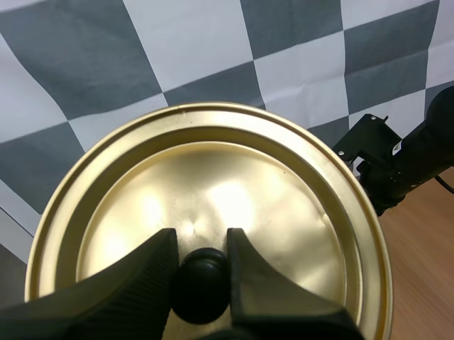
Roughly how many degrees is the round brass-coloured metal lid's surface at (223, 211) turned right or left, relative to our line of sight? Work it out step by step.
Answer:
Normal (right, down, forward): x=-0.02, y=-0.21, z=-0.98
Result: 2 degrees left
